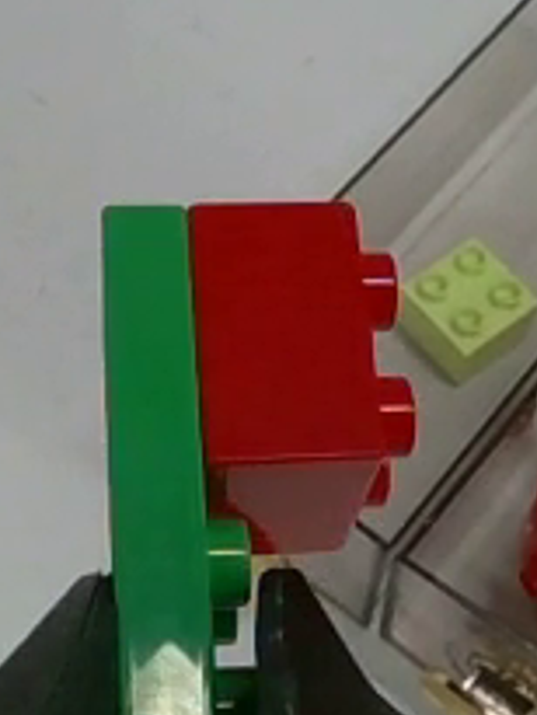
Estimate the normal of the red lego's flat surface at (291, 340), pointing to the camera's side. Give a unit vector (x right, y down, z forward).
x=0.11, y=-0.45, z=-0.88
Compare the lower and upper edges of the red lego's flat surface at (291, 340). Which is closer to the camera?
lower
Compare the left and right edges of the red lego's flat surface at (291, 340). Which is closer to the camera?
left
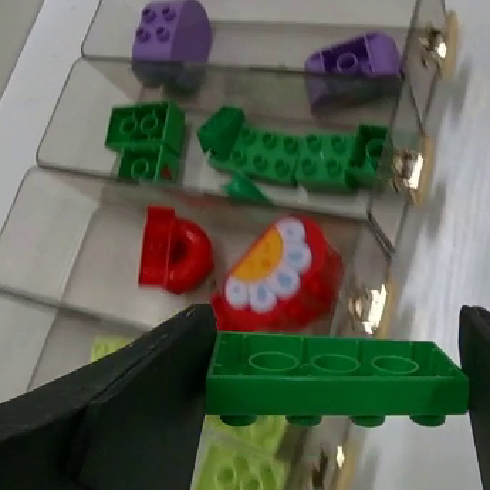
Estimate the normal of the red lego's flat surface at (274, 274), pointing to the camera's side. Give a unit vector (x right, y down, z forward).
x=-0.42, y=-0.29, z=-0.86
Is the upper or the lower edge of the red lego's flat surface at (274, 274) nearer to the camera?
lower
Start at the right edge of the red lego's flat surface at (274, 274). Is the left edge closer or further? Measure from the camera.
further
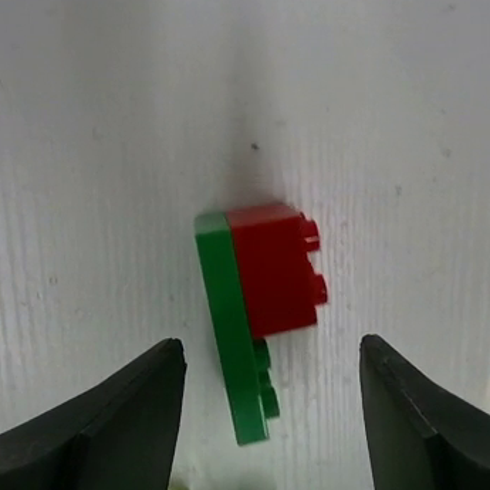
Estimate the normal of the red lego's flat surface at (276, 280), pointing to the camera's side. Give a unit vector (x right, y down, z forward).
x=0.08, y=0.13, z=-0.99
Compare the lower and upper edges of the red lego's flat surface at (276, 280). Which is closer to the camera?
upper
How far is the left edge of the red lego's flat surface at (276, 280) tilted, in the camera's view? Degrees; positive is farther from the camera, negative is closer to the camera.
-8
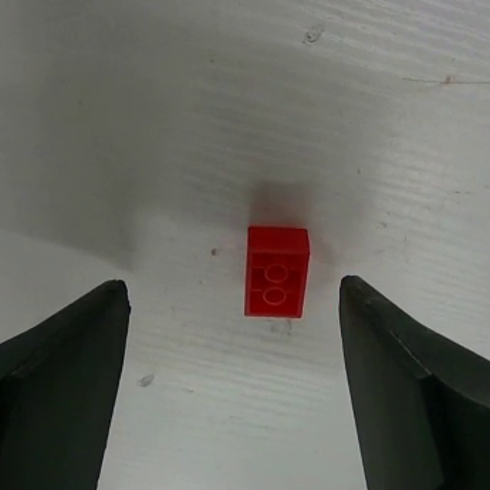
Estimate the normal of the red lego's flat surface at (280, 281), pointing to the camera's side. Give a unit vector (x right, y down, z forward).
x=-0.09, y=0.56, z=-0.83
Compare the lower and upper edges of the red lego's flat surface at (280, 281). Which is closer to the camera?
upper
